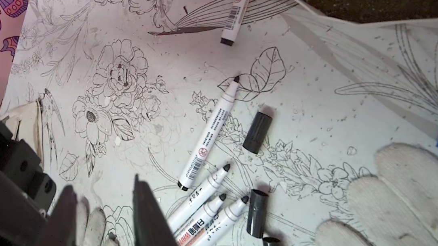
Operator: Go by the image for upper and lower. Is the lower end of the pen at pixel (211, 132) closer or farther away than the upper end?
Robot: farther away
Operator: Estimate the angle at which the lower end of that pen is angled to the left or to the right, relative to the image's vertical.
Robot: 27° to the left
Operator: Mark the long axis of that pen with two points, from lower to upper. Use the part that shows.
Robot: (182, 189) and (239, 76)
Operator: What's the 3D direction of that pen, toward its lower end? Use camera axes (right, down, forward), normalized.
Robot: x=-0.47, y=0.86, z=0.21
